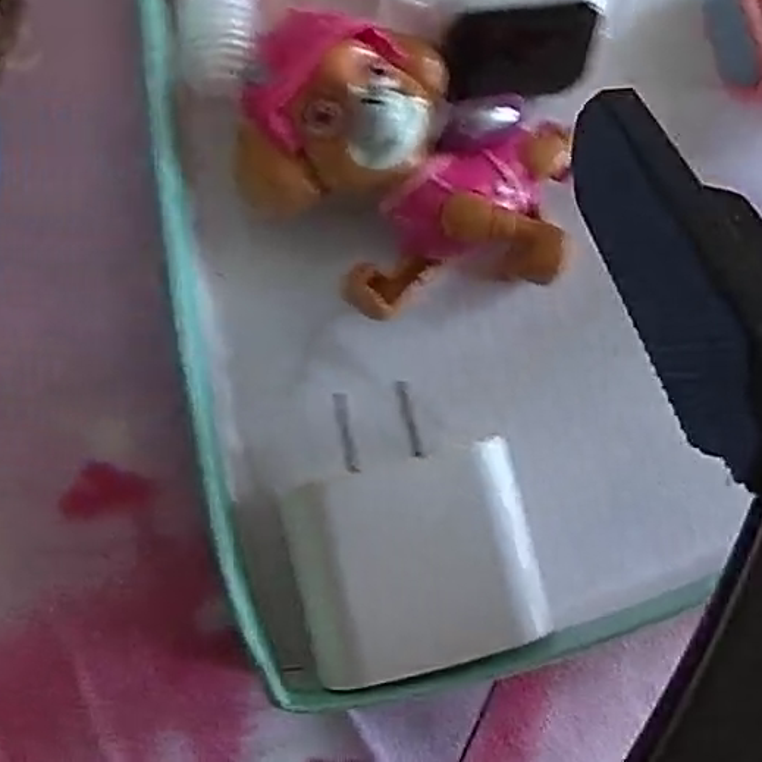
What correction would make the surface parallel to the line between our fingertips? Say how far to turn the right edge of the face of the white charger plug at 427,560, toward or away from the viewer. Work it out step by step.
Normal (right, down, forward): [0.19, -0.13, -0.97]
Line between the fingertips: [0.99, -0.03, 0.12]
Result: Turn it toward the viewer by 4°
